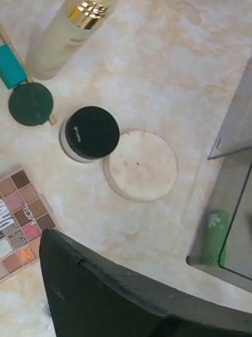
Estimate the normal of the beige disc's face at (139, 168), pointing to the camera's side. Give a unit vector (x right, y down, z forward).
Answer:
x=0.53, y=-0.20, z=-0.83
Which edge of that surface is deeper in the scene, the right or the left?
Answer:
the right edge
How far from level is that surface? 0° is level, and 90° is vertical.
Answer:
1 degree
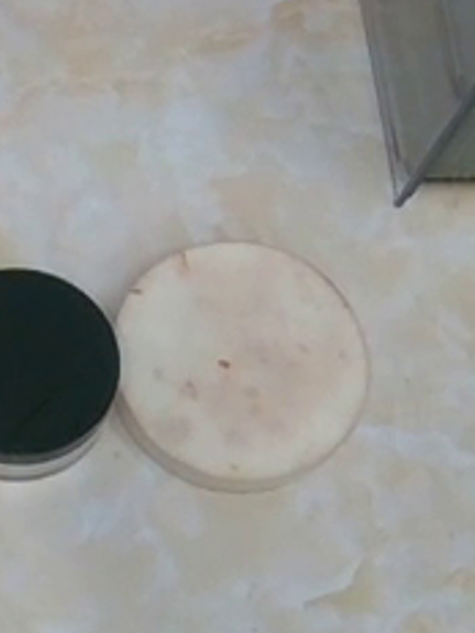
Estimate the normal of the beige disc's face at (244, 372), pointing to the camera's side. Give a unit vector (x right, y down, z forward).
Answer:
x=0.23, y=-0.41, z=-0.88
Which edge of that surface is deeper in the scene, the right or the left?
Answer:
the right edge
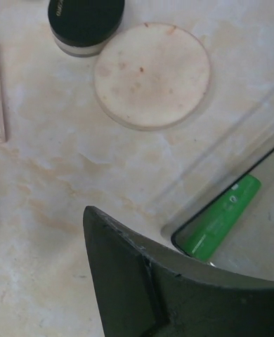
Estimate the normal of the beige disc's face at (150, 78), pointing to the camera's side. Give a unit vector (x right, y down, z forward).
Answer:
x=0.11, y=-0.11, z=-0.99
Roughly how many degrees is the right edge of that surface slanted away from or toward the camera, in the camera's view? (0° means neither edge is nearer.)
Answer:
away from the camera by 8 degrees
